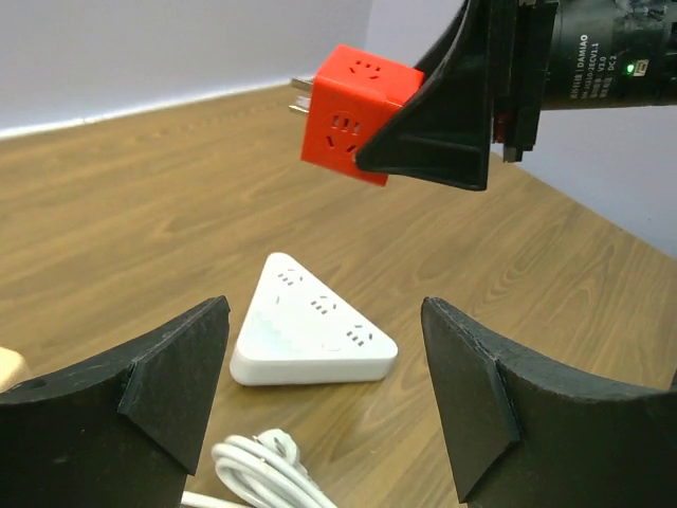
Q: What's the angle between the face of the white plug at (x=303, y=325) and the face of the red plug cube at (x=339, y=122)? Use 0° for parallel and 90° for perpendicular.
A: 80°
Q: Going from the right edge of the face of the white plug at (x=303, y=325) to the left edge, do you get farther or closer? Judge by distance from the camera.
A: closer
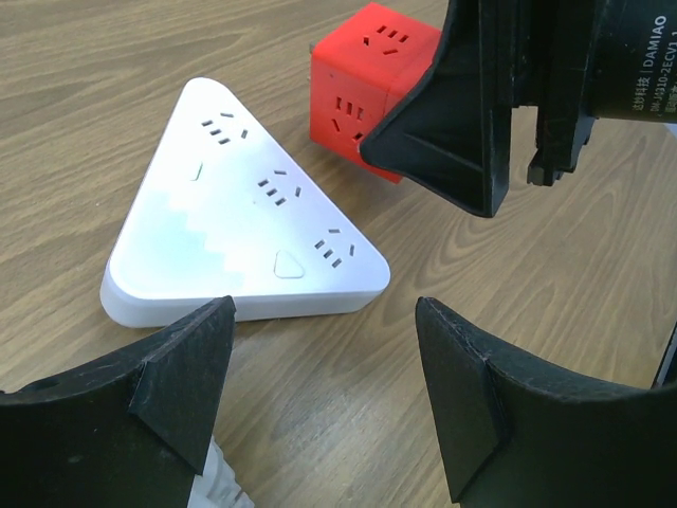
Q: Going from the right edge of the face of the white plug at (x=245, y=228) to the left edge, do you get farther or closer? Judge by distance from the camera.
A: closer
